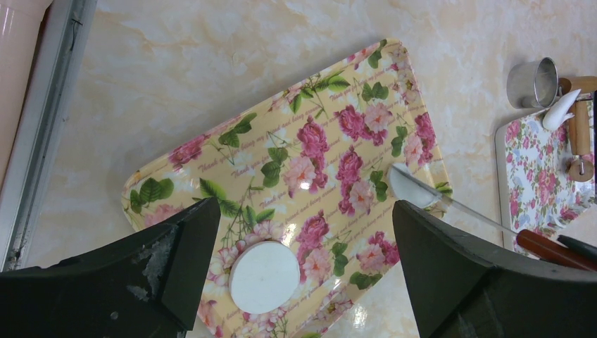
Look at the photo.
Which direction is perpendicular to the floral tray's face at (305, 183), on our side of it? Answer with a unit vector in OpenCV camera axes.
[0.47, 0.06, -0.88]
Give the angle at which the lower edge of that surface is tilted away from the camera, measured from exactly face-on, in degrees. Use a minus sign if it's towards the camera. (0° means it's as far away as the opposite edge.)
7
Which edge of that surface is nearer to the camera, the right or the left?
The left edge.
